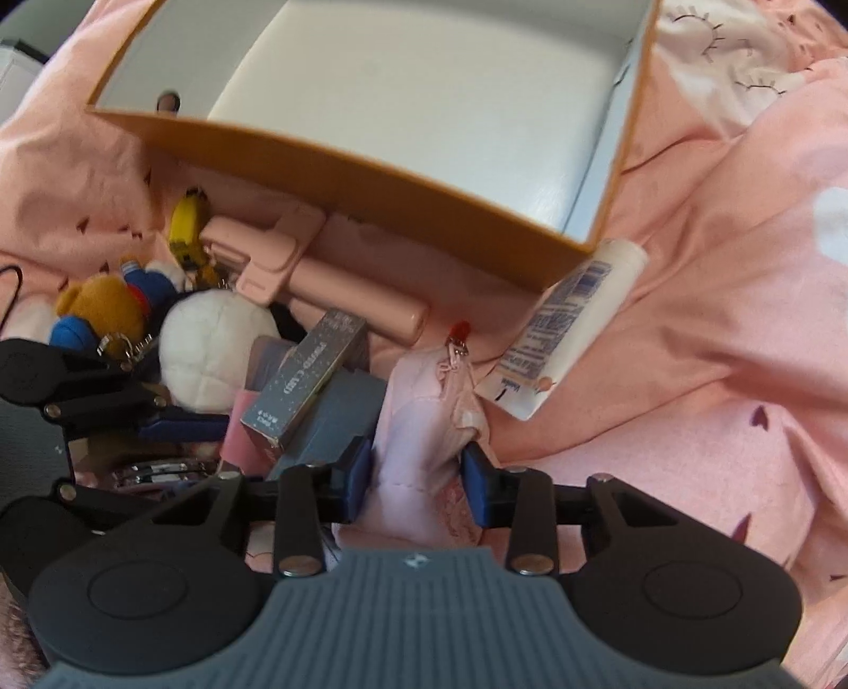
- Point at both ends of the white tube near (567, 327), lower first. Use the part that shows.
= (492, 408) and (636, 243)
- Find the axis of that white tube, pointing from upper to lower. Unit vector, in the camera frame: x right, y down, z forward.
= (-0.70, 0.72, -0.04)
